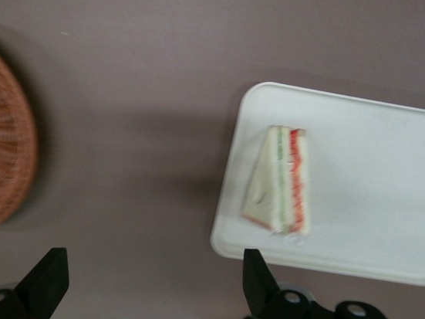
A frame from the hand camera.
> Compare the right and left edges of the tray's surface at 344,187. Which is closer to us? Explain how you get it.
Normal (right, down, forward): x=0.10, y=0.29, z=-0.95
Result: the left edge
